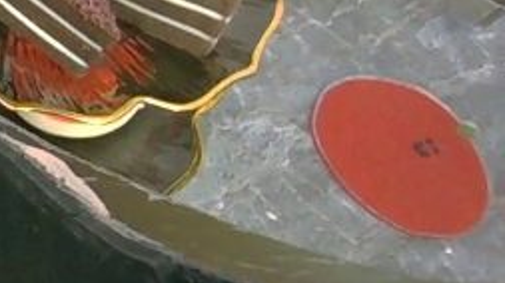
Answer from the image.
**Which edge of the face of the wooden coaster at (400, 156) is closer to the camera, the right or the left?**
left

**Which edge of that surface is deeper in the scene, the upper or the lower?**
upper

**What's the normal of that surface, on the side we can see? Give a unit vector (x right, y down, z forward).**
[0.46, -0.41, -0.79]

